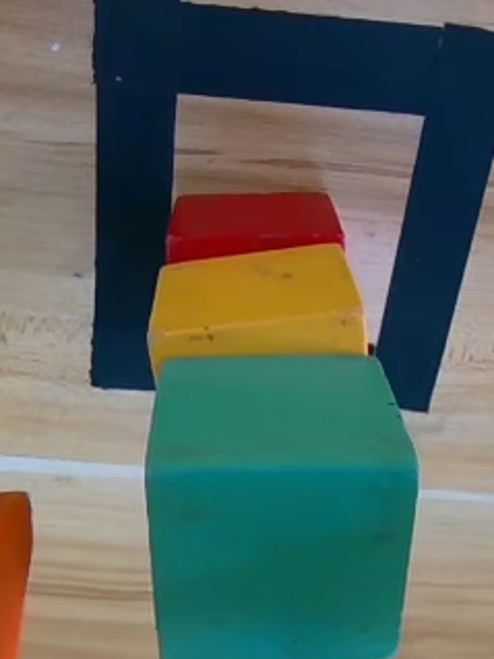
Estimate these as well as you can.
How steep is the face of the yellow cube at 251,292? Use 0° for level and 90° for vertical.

84 deg

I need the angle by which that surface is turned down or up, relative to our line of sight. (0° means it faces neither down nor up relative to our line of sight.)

64 deg up

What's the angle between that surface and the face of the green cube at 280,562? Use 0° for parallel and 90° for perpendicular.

78 deg

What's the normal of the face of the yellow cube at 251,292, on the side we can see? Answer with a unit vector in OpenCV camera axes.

(-0.11, -0.87, -0.47)

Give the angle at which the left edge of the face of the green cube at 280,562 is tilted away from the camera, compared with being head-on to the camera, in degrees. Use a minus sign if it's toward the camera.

-3

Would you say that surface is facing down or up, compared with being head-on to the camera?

down

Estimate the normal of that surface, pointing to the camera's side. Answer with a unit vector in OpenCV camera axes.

(0.02, 0.28, -0.96)

